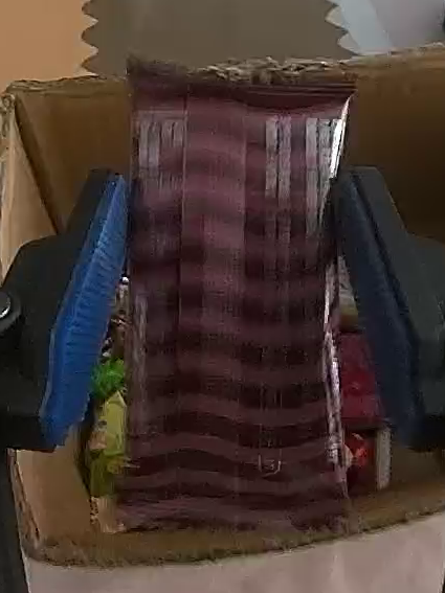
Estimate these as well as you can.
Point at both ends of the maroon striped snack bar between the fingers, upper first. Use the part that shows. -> [236, 66] and [231, 531]
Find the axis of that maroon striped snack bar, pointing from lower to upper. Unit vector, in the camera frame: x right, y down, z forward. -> (0.01, -1.00, -0.01)
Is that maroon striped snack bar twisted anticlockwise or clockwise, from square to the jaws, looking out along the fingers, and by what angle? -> Clockwise by 1°.
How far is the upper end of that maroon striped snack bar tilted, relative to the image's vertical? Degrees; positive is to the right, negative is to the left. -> 1
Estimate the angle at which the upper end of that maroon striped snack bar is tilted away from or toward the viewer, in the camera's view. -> Toward the viewer by 1°.
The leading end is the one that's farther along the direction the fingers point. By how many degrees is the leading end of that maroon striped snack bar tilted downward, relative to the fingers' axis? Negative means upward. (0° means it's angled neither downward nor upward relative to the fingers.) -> -51
